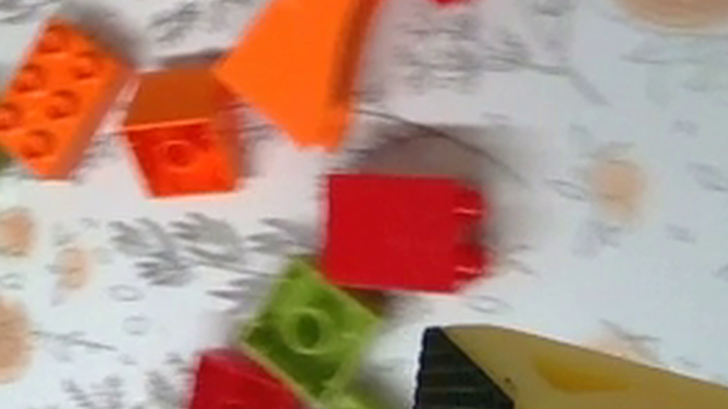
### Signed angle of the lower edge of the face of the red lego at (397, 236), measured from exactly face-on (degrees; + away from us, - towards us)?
2

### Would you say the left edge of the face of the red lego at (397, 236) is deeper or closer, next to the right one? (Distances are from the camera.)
Deeper.

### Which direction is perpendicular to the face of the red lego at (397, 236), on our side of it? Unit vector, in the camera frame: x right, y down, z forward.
[-0.21, 0.00, -0.98]

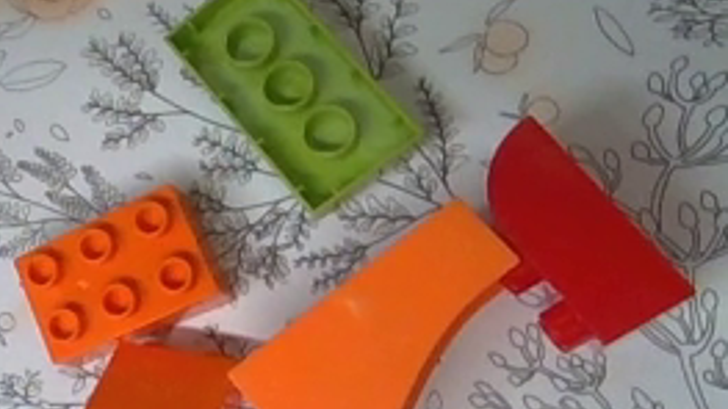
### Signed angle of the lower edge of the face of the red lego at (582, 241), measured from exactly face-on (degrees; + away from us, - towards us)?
-6

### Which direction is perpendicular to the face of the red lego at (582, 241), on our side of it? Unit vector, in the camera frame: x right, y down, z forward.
[-0.17, -0.13, -0.98]

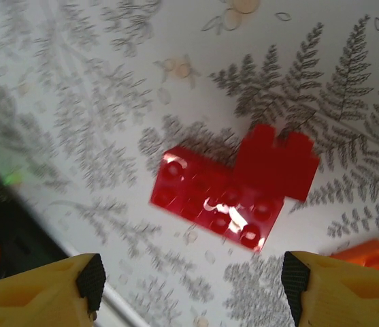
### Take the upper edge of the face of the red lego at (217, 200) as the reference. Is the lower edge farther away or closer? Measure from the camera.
Farther away.

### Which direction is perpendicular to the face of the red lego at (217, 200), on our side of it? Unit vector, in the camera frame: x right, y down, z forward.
[-0.31, 0.24, -0.92]

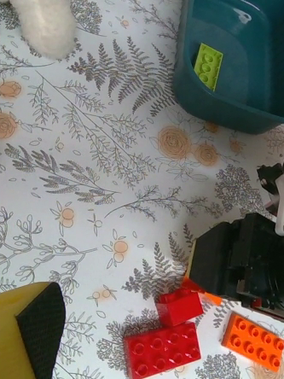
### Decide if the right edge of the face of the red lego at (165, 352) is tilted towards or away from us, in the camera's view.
Away.

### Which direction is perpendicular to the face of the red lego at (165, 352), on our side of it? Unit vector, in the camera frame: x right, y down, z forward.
[0.32, -0.25, -0.91]

